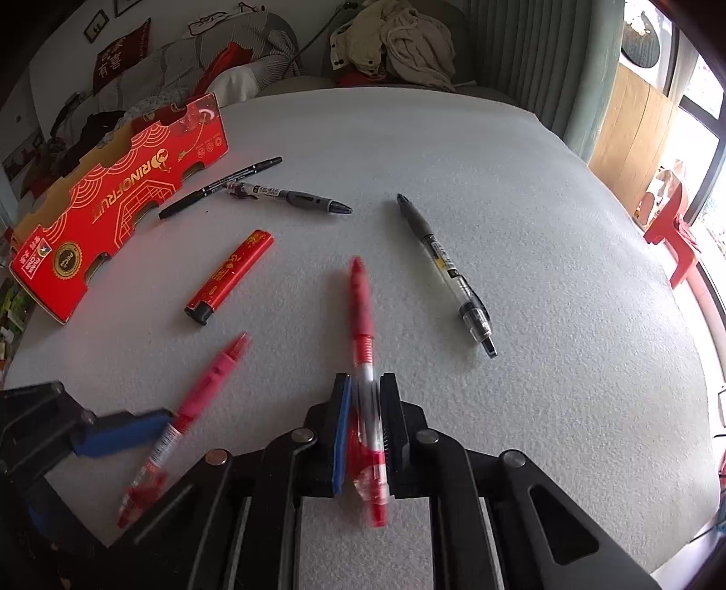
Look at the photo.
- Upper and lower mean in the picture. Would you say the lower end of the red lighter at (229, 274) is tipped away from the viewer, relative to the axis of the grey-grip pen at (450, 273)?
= yes
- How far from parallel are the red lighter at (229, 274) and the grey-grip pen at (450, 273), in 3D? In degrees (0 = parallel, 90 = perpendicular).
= 42 deg
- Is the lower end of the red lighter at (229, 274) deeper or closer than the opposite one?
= closer
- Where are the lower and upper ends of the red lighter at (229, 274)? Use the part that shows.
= (192, 319) and (268, 231)
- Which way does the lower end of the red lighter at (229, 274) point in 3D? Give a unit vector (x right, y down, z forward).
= [-0.42, 0.72, -0.54]
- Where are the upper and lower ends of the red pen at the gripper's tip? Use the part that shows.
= (358, 256) and (371, 527)
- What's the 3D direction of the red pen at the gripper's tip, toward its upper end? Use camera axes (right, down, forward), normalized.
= [-0.04, -0.77, 0.64]
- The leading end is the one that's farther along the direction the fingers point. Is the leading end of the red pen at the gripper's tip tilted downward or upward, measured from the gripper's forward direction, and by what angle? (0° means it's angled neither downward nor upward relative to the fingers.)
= upward by 39 deg
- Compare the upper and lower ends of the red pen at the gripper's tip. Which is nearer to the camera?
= the lower end
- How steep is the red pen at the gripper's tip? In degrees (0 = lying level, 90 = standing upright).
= 3 deg
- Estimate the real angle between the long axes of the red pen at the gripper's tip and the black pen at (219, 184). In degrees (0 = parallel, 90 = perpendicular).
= 55 deg
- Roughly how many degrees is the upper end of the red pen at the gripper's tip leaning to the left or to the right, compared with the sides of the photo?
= to the left by 3 deg
